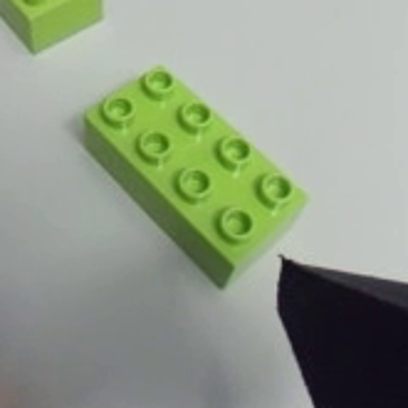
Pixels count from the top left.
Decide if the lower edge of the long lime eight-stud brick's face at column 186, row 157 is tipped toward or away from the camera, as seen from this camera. toward the camera
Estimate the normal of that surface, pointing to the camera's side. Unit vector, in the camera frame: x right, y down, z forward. [0.11, -0.44, -0.89]
